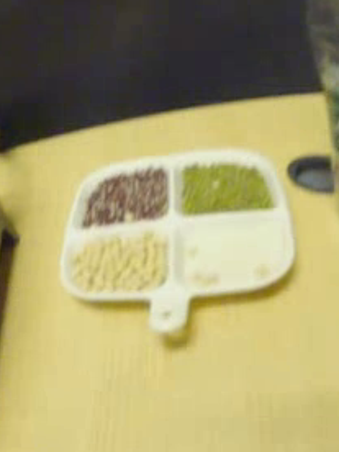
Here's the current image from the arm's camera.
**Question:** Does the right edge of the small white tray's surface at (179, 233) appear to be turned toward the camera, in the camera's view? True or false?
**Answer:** true

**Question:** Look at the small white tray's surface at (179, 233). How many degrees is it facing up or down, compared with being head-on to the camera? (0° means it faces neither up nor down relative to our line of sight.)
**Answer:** 48° up

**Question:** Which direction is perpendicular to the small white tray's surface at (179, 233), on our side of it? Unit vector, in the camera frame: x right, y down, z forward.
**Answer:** x=-0.19, y=-0.74, z=-0.64

